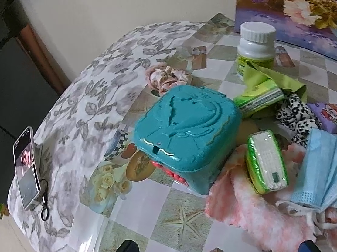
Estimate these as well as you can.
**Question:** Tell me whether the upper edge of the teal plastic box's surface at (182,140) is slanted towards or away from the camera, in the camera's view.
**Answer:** Away.

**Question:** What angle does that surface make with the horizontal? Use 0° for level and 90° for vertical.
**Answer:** 3°.

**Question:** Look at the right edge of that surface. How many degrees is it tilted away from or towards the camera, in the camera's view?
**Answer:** 16° towards.

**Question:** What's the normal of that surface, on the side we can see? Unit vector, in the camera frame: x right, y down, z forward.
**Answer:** x=-0.30, y=-0.56, z=-0.77

